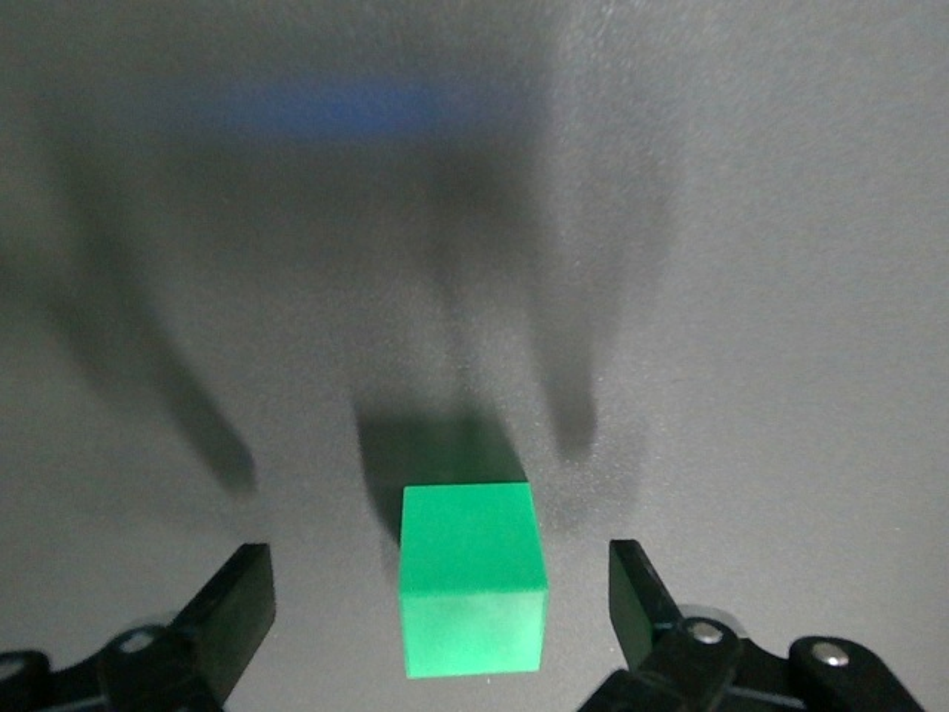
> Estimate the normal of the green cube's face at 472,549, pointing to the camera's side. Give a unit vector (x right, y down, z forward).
(0.01, -0.86, -0.52)
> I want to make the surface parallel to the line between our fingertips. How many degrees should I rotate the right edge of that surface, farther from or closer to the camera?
turn it closer to the camera by 2 degrees
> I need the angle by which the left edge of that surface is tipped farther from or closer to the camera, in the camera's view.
0 degrees
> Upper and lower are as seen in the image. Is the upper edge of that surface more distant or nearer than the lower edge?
more distant
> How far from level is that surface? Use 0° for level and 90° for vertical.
90 degrees
